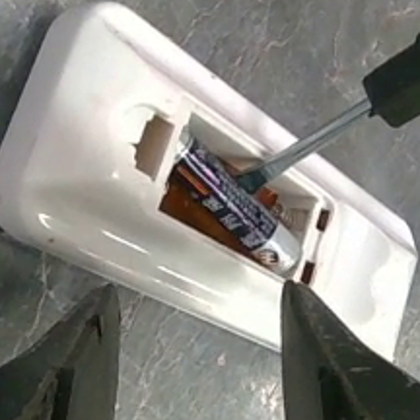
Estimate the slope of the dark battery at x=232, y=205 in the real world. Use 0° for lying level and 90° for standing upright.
9 degrees.
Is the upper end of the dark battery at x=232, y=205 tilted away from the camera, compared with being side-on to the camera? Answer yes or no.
No.
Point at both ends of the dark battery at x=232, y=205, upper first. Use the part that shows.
x=171, y=144 and x=293, y=266
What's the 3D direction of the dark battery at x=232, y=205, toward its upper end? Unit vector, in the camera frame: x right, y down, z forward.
[-0.64, -0.62, -0.46]
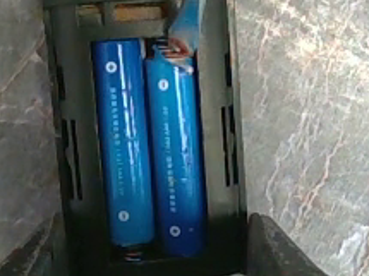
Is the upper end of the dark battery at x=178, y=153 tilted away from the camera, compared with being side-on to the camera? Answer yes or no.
No.
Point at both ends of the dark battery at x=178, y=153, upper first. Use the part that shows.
x=170, y=51 and x=185, y=256
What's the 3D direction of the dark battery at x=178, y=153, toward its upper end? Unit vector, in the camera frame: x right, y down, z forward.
[-0.07, -0.99, -0.12]
